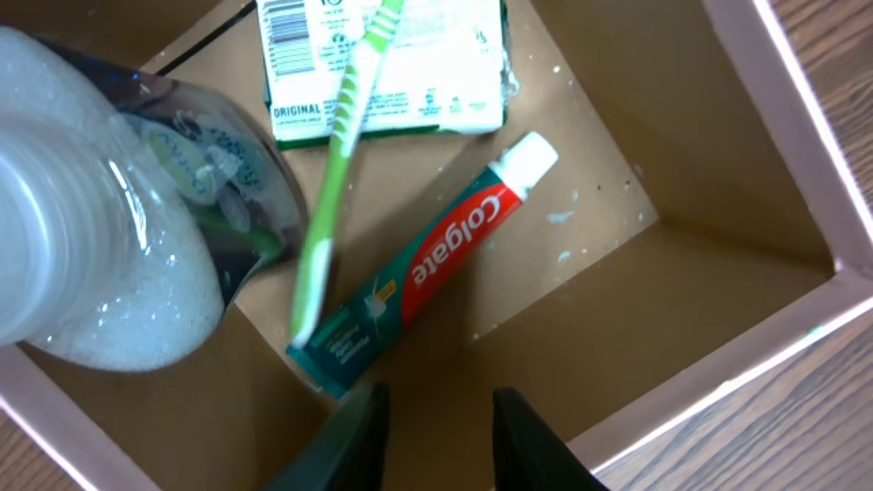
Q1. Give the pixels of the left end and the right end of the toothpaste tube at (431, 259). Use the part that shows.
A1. (312, 378) and (548, 143)

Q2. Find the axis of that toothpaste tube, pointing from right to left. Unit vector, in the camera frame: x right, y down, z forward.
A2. x=-0.70, y=0.70, z=0.15

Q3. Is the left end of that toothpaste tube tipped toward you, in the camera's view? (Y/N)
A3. N

